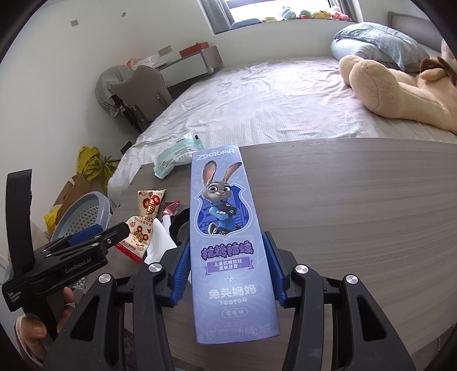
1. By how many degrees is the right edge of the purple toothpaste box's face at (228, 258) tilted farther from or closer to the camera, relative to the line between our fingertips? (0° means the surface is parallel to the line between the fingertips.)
10 deg closer.
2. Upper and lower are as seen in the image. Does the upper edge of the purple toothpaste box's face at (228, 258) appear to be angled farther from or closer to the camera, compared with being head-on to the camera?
Farther.
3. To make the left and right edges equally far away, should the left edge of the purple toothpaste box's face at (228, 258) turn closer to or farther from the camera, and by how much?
Turn it 10 deg closer to the camera.
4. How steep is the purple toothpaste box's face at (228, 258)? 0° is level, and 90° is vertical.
9 deg.
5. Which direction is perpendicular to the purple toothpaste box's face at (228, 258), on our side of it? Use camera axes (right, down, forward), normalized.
x=-0.17, y=-0.65, z=-0.74
